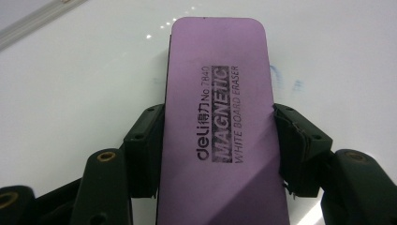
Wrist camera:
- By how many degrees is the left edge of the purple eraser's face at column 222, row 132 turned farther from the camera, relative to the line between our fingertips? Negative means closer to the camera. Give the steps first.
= Normal (right, down, forward): [0.02, -0.34, -0.94]
Line between the fingertips: [1.00, 0.00, 0.00]
Result: -1
